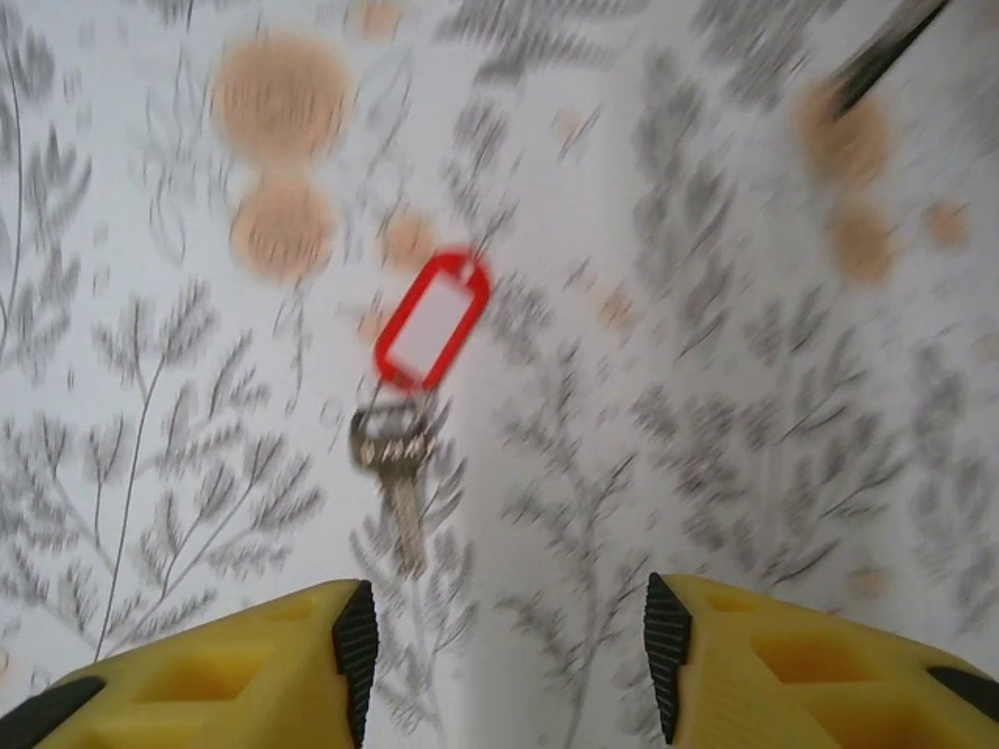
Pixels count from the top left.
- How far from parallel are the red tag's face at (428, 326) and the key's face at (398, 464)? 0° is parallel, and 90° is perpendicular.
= 3°
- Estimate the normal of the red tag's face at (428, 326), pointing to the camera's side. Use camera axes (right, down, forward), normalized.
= (0.23, -0.04, -0.97)
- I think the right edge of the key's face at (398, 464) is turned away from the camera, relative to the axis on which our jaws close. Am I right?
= yes
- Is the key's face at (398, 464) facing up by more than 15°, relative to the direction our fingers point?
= yes
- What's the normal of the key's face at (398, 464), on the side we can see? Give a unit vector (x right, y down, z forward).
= (0.18, -0.06, -0.98)
